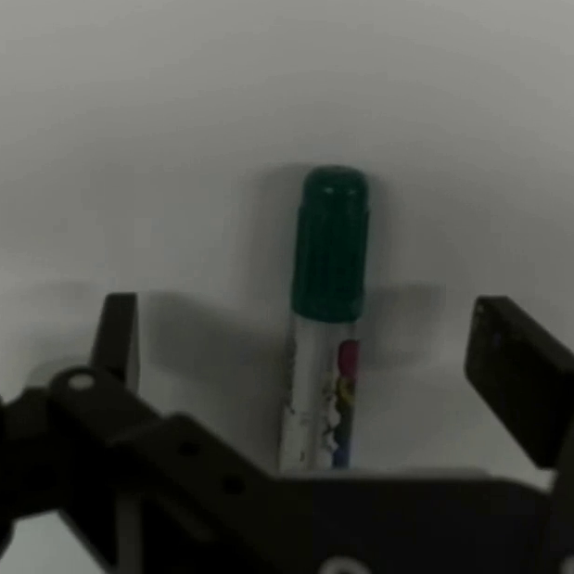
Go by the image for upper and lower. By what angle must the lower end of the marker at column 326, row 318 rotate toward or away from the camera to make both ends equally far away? Turn it 19 deg toward the camera
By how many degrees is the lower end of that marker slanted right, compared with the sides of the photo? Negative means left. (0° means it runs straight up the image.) -4
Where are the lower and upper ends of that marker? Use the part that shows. column 314, row 476 and column 337, row 166
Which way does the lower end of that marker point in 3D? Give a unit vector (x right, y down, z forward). [-0.06, 0.96, 0.27]
